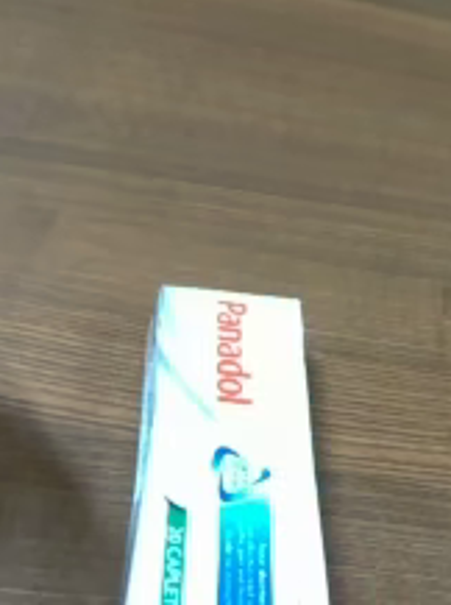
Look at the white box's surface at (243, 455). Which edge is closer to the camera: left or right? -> the left edge
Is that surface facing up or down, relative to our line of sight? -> up
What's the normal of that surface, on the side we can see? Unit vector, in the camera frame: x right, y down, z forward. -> x=0.17, y=-0.72, z=-0.67
